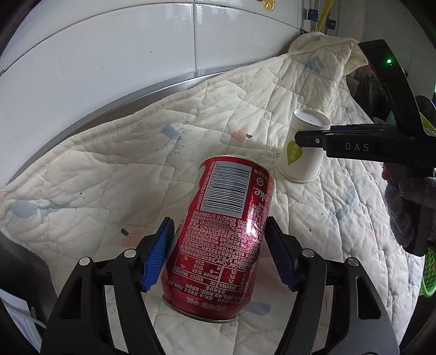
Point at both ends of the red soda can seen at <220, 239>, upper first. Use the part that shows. <240, 156> and <196, 319>
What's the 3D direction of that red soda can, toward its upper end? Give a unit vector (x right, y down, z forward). (0.26, -0.84, 0.48)
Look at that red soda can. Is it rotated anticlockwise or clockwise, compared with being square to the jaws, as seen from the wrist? clockwise
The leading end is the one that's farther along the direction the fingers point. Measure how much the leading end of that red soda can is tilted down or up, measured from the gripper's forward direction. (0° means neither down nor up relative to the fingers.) up by 44°
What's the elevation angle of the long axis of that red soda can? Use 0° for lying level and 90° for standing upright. 10°
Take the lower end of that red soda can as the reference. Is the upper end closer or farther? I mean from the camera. farther
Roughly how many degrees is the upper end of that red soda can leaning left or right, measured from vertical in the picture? right by 15°
